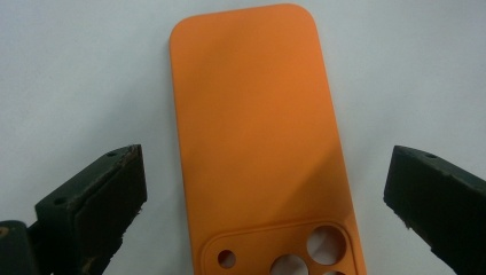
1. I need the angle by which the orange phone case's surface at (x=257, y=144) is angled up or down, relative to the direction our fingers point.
26 degrees up
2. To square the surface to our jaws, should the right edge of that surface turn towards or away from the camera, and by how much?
Turn it 1 degree away from the camera
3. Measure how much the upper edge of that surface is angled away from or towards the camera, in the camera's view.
7 degrees away
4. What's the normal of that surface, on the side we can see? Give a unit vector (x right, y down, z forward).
x=-0.01, y=-0.15, z=-0.99
